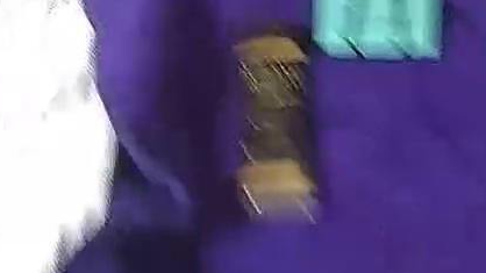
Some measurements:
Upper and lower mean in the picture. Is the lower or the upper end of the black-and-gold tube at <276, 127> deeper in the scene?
the upper end
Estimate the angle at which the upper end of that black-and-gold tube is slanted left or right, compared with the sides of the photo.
2 deg left
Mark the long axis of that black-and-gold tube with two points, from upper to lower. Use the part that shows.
<275, 32> and <280, 223>
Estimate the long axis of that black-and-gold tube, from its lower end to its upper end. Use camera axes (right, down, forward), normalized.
[0.00, -0.78, 0.62]
